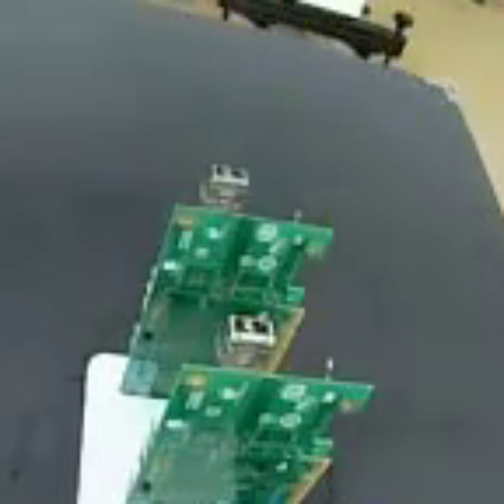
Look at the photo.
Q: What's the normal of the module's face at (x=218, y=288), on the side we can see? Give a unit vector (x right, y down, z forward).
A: x=0.09, y=0.67, z=-0.73
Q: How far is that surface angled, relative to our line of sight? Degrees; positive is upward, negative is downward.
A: -45
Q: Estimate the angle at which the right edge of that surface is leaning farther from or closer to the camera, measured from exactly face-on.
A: Farther from the camera by 4 degrees.
